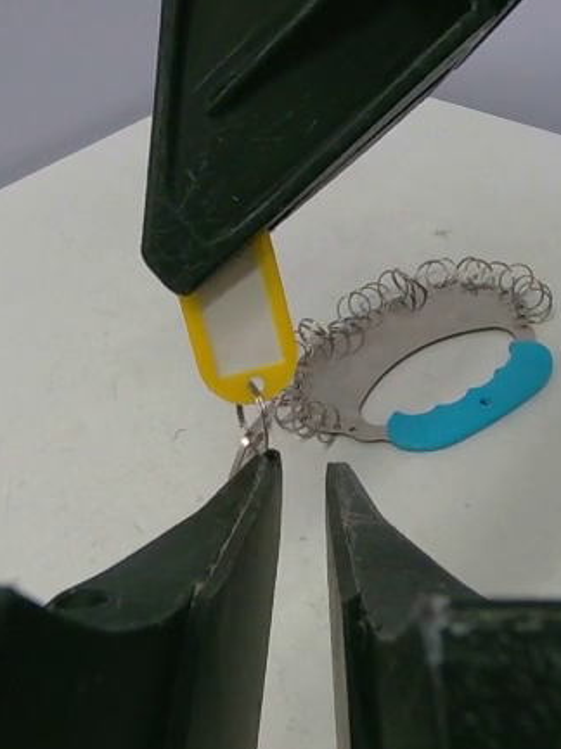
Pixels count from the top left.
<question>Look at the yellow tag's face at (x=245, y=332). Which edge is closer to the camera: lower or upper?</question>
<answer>Upper</answer>
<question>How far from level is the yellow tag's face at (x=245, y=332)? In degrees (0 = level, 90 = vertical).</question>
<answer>59 deg</answer>
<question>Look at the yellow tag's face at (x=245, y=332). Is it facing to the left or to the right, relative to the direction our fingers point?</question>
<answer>Right</answer>
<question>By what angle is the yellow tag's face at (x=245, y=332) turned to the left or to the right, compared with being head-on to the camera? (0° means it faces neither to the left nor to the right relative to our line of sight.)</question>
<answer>Right by 3 deg</answer>
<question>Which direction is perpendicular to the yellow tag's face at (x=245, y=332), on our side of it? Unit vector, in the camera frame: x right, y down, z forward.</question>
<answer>x=0.11, y=0.22, z=-0.97</answer>
